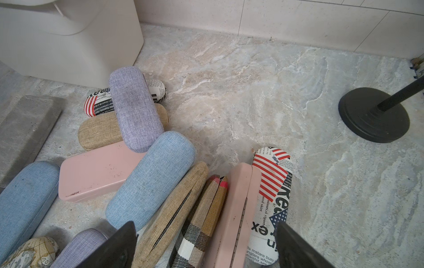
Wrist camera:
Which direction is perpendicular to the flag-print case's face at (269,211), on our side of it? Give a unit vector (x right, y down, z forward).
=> (-0.13, -0.49, -0.86)
